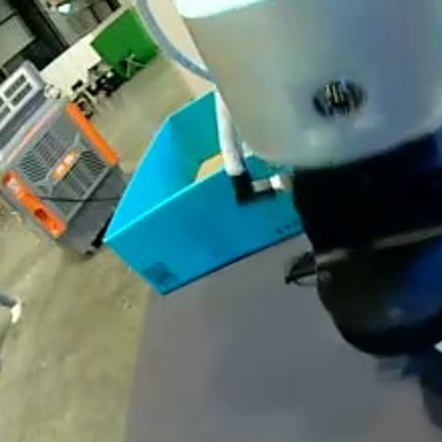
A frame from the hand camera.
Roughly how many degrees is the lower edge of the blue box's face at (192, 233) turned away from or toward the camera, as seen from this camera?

44 degrees away from the camera

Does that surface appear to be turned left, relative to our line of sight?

yep

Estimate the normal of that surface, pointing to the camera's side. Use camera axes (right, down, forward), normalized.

[-0.11, 0.67, -0.74]

